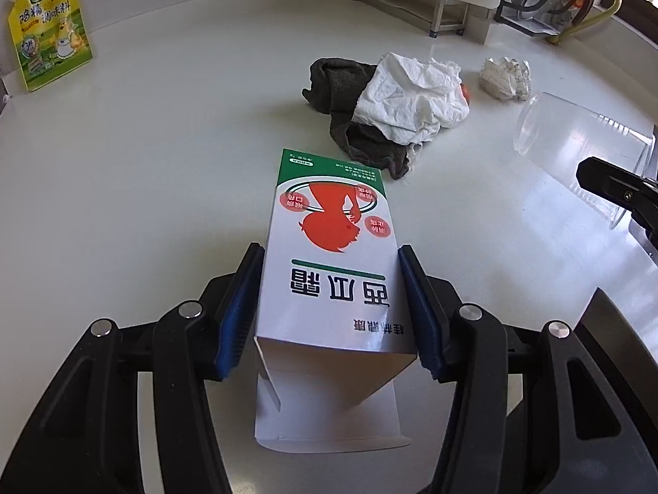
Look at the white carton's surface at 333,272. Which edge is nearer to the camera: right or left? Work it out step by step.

Normal (right, down, forward): [0.28, -0.62, -0.73]
Result: left

